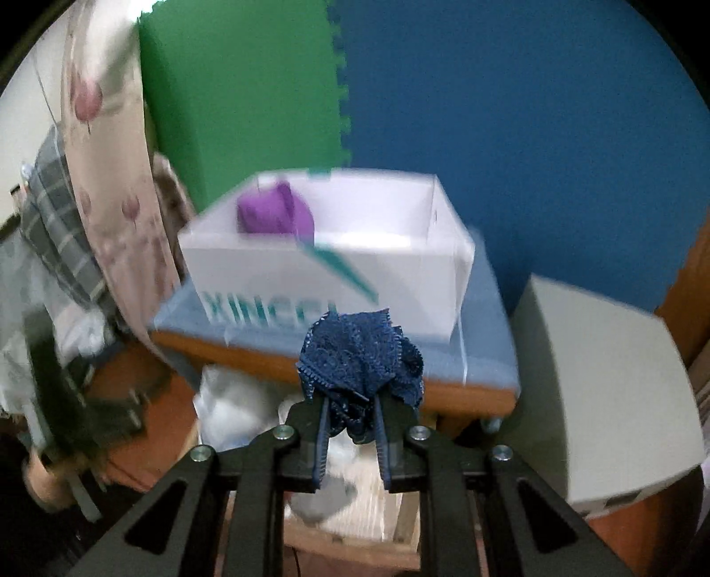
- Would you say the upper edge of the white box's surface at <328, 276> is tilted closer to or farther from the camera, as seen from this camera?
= closer
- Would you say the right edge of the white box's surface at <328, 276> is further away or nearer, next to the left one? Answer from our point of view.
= nearer
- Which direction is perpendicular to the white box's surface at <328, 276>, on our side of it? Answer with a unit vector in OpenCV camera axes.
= [-0.10, 0.64, -0.76]
